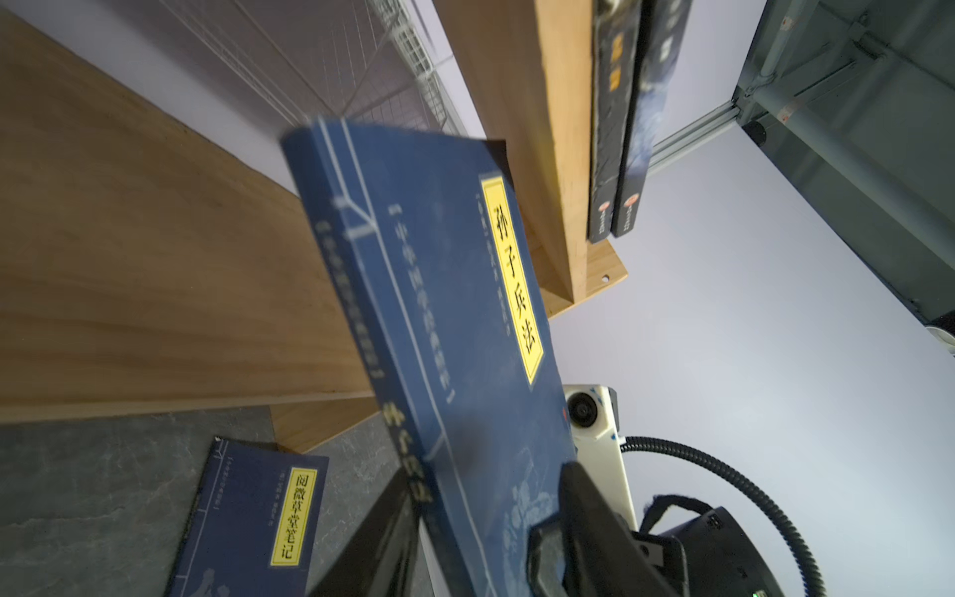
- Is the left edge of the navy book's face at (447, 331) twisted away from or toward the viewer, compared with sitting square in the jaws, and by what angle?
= 65 degrees toward the viewer
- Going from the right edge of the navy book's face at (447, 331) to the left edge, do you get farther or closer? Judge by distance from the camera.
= closer
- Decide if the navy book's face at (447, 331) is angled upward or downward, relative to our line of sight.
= upward
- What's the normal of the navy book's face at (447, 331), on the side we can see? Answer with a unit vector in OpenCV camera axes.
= x=0.90, y=-0.15, z=-0.40
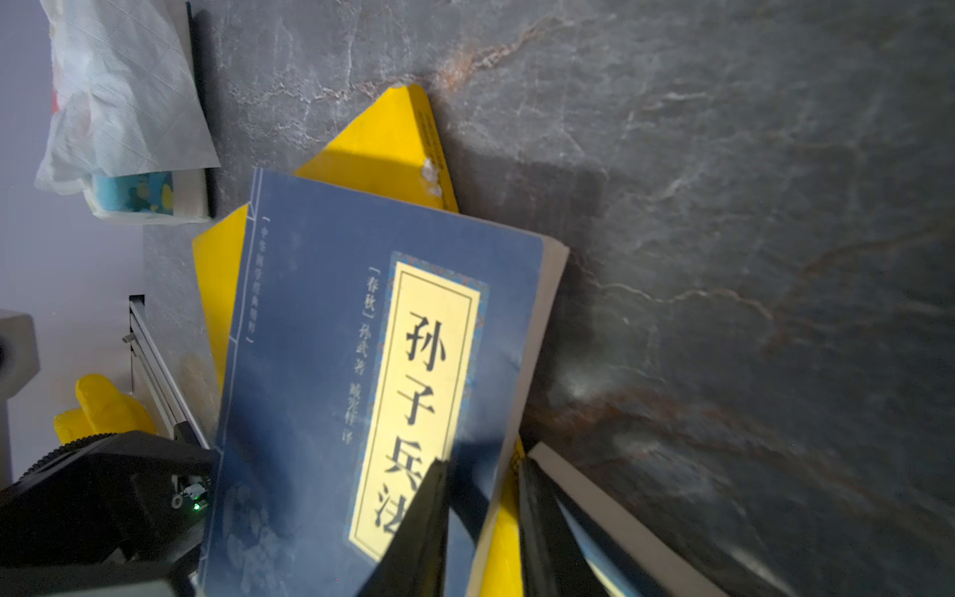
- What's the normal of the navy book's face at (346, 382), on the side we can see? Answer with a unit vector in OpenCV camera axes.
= x=-0.48, y=0.05, z=-0.88
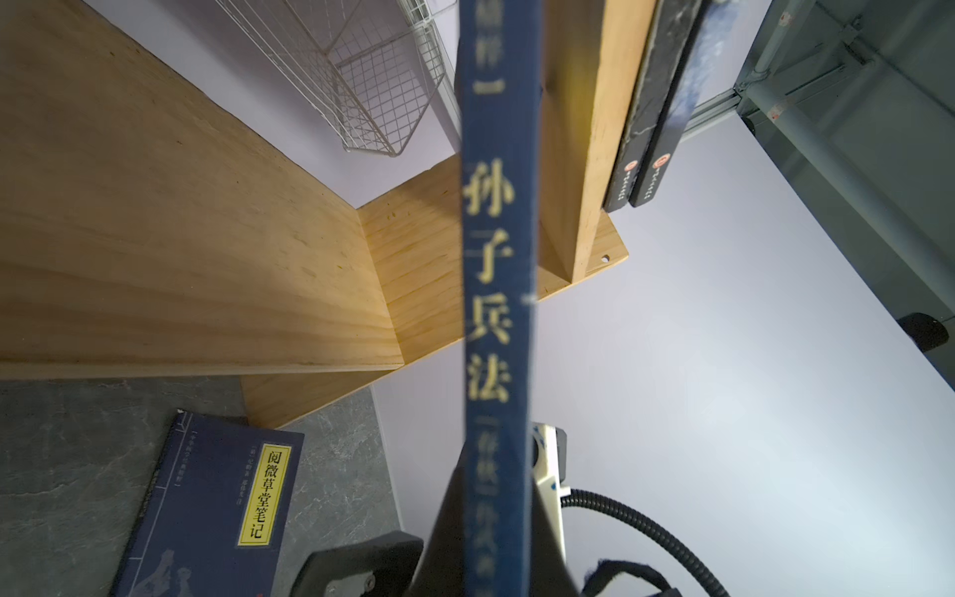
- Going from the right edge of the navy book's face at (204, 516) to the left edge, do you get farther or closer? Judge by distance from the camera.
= closer
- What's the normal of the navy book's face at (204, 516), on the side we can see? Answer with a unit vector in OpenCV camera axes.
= x=0.87, y=-0.45, z=-0.22
